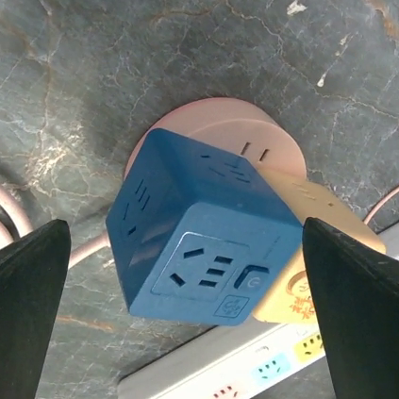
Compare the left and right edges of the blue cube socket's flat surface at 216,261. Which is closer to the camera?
Left.
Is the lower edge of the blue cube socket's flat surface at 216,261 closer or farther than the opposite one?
Farther.
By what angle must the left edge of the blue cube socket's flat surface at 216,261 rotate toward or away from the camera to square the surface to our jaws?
Turn it away from the camera by 18°.
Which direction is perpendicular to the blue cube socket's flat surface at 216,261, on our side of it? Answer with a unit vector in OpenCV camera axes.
[0.33, 0.56, -0.76]
